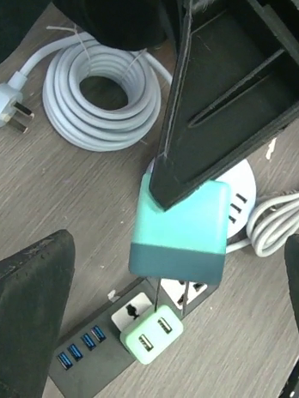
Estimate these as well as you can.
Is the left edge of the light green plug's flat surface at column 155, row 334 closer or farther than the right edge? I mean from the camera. closer
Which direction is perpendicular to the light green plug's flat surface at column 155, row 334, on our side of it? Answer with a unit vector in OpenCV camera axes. x=0.18, y=-0.26, z=-0.95
